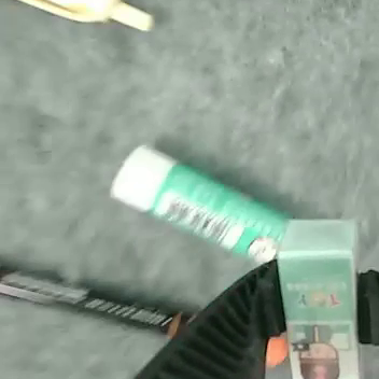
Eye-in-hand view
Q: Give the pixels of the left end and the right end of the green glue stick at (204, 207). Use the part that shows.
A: (120, 167) and (279, 243)
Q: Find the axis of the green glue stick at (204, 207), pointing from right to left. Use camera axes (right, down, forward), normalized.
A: (-0.89, -0.45, 0.06)
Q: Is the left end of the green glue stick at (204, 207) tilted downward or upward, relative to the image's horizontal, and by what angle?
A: Upward by 26 degrees.
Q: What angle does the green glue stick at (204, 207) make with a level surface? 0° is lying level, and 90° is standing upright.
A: 1 degree.
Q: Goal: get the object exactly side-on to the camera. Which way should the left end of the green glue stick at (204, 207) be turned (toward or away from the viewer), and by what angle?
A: Turn it toward the viewer by 1 degree.
